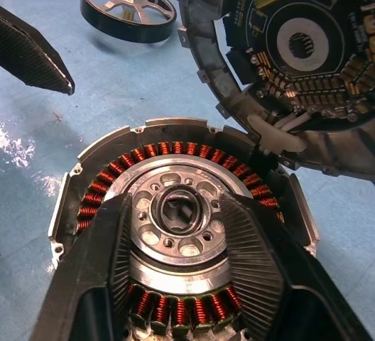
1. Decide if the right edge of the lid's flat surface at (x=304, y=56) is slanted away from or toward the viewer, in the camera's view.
Toward.
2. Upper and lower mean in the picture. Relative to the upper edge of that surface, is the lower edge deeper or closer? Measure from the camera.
Deeper.
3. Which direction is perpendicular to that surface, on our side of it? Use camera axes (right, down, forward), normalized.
x=-0.73, y=0.61, z=-0.30
